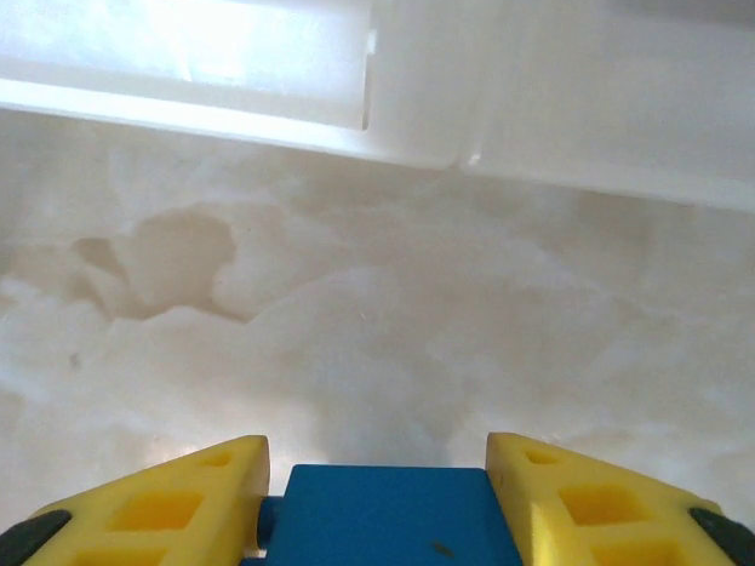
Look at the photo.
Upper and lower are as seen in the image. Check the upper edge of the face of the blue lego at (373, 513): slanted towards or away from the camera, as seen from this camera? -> away
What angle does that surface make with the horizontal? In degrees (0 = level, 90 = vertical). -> 80 deg
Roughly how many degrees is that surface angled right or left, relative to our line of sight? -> right by 2 deg
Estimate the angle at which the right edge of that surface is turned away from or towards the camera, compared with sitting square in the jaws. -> away by 1 deg
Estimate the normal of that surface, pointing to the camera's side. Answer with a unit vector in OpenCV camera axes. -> [0.03, -0.95, -0.32]
